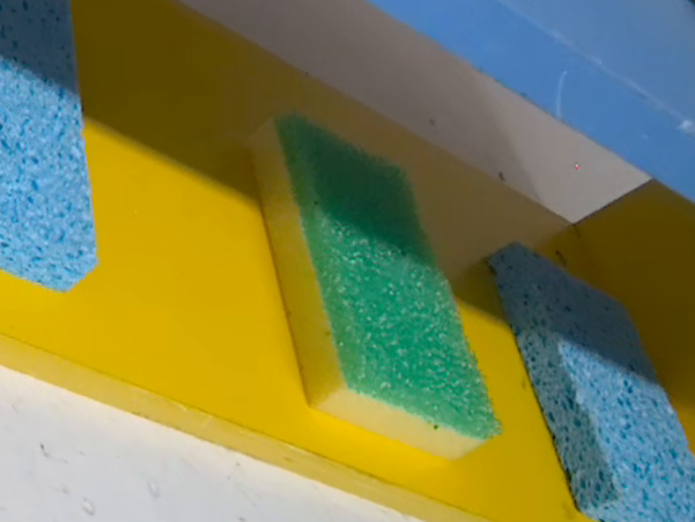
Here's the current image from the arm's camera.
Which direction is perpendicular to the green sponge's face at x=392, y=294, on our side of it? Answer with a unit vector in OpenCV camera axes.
[0.73, -0.51, -0.45]
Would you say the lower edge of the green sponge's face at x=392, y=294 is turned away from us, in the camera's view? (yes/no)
no
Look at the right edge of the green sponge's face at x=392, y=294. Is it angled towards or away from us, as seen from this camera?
away
